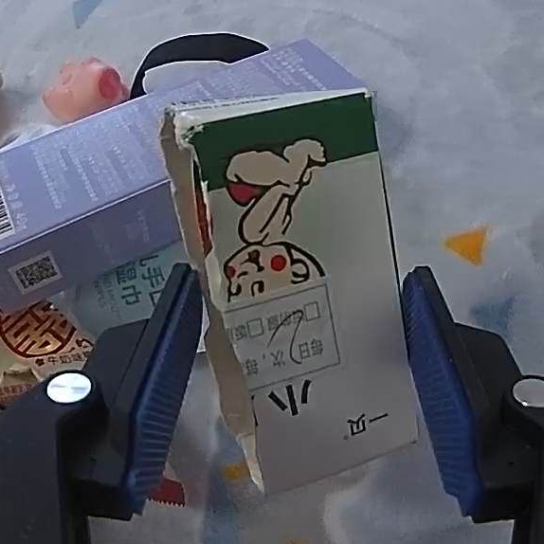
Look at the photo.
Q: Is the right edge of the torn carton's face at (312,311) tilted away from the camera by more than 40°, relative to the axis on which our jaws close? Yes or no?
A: No.
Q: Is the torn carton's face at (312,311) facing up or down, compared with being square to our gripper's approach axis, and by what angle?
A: Up by 7°.
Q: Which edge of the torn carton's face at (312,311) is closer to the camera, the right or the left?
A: Left.
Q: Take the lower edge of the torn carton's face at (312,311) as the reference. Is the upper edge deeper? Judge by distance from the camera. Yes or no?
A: No.
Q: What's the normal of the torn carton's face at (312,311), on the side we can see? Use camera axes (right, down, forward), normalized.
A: x=0.27, y=0.35, z=-0.90
